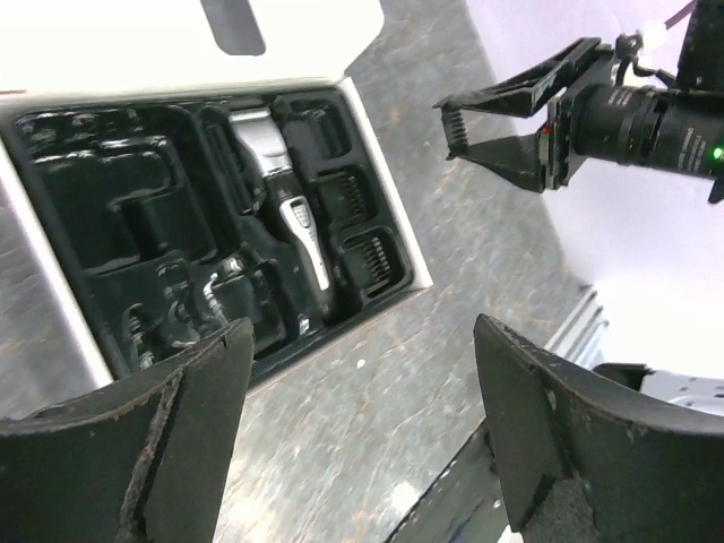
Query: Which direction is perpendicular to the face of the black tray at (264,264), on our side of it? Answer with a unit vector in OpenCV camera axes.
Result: [0.64, -0.23, -0.74]
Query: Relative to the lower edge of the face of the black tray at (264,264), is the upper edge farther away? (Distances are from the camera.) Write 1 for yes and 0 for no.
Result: 1
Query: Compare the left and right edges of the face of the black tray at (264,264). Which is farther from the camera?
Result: Right.
